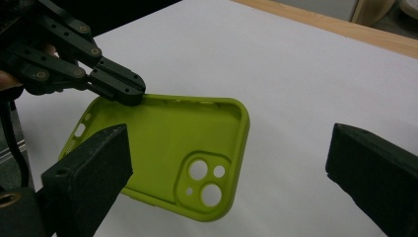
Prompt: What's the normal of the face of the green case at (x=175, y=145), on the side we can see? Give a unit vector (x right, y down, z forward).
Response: [-0.38, -0.44, -0.81]

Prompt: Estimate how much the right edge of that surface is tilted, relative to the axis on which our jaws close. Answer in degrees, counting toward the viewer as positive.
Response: 23

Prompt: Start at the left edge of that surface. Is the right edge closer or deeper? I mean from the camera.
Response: closer

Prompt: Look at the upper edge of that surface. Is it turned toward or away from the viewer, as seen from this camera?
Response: away

